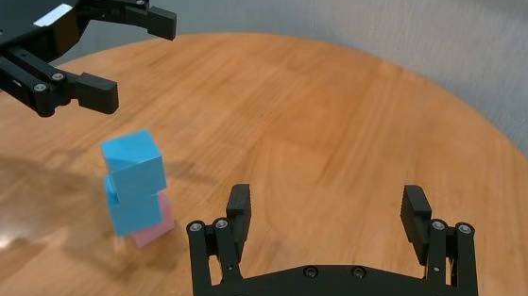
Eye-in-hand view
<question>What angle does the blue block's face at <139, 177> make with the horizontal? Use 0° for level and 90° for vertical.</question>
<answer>89 degrees</answer>
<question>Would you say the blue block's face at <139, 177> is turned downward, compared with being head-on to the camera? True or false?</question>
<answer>true</answer>
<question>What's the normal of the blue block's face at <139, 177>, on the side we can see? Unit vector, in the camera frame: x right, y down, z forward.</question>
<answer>x=0.46, y=0.59, z=-0.67</answer>
